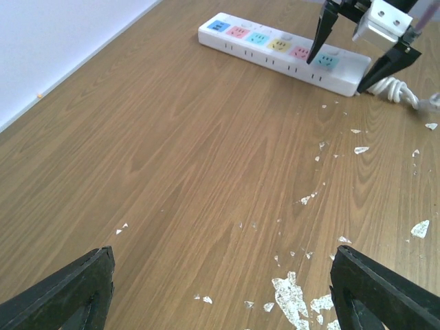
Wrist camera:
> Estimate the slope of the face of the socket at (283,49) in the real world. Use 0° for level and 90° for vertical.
1°
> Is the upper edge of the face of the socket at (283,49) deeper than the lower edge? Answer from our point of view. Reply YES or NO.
YES
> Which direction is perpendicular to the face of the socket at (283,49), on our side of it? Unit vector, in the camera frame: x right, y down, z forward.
[-0.03, -0.58, -0.81]
